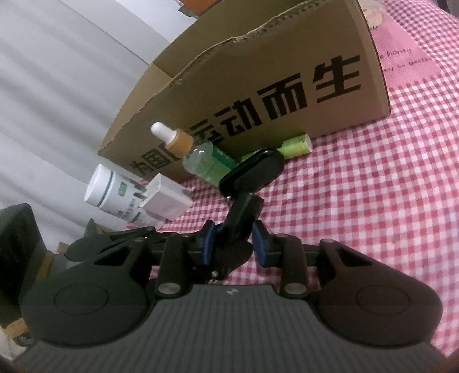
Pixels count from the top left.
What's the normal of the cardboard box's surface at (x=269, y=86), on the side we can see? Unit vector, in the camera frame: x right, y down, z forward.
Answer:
(-0.11, 0.91, -0.40)
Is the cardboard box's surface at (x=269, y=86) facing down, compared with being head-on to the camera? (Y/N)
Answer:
Y
